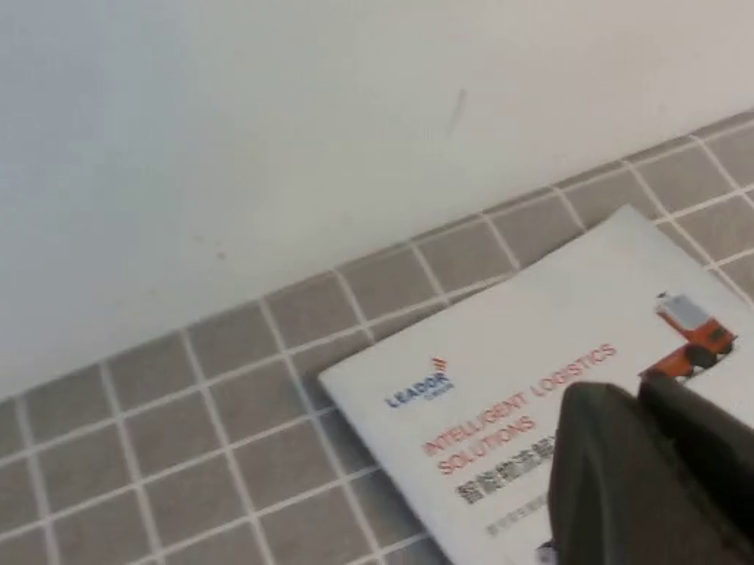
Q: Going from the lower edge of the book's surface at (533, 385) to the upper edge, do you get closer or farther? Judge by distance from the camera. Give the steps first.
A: Normal (right, down, forward): [-0.07, -0.66, -0.74]
Result: Farther
